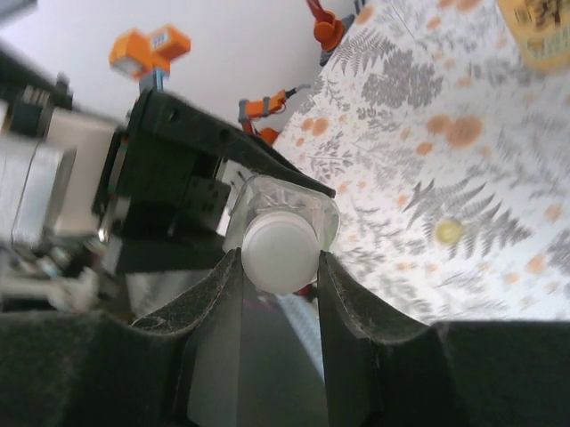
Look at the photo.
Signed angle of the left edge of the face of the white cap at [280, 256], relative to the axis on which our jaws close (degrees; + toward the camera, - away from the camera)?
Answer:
2
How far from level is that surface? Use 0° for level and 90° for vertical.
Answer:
52°
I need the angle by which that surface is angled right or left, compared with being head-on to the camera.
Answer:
1° right
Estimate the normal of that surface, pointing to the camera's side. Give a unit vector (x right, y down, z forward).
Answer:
x=0.03, y=-0.01, z=-1.00
